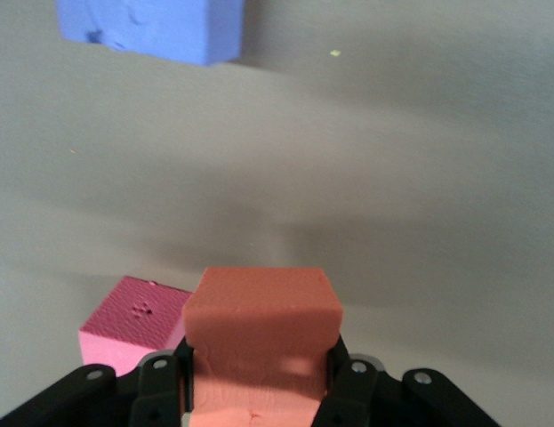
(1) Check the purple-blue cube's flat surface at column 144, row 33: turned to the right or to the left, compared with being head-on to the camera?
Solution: Left
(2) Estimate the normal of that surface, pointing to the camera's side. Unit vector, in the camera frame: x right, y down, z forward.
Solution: x=-0.15, y=0.46, z=-0.88
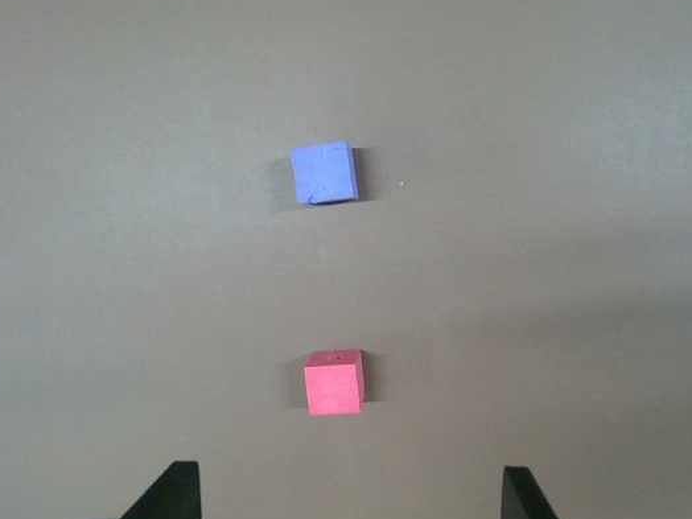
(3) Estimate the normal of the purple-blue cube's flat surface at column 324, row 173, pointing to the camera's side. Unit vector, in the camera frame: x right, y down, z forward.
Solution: x=-0.15, y=0.07, z=-0.99
